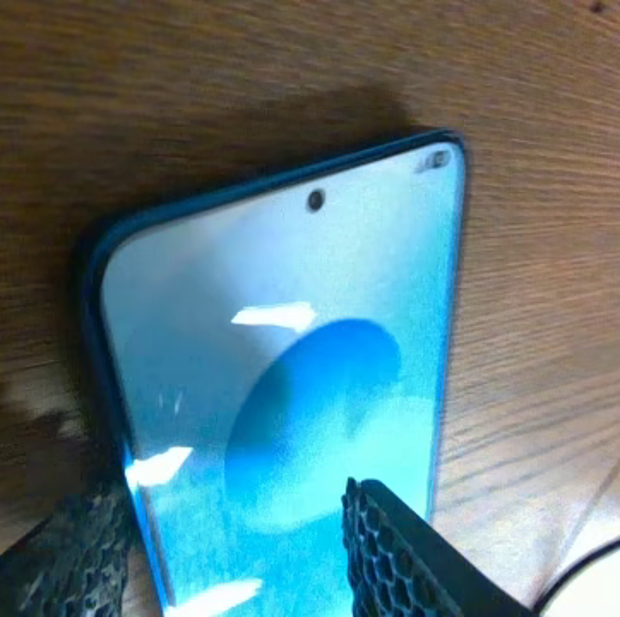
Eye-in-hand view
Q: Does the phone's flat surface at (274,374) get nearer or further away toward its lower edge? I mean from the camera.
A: further away
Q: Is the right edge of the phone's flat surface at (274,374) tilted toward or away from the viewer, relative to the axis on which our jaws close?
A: away from the viewer
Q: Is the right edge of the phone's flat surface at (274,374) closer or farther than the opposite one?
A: farther
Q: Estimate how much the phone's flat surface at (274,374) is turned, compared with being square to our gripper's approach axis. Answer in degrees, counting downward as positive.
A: -3
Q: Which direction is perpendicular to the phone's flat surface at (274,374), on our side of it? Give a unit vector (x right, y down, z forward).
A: (0.62, 0.33, -0.71)
